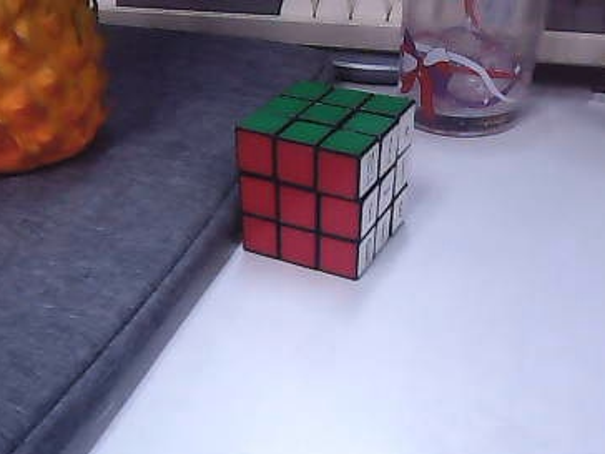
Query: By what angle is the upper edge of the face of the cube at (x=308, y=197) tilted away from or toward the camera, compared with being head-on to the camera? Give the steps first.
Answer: Normal (right, down, forward): [-0.45, 0.45, -0.77]
Result: 28° toward the camera
